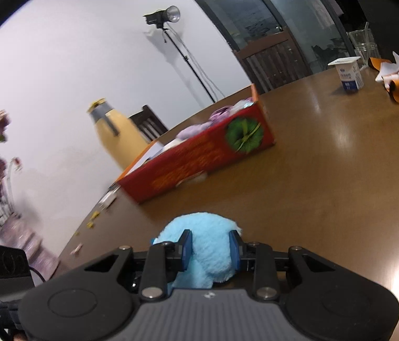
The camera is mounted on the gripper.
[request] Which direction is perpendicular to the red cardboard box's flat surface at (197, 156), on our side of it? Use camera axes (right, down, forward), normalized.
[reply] [-0.19, 0.57, -0.80]
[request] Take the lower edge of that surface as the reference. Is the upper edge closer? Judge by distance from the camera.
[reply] yes
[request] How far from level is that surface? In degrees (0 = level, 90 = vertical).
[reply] 88°
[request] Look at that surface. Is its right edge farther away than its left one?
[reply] no
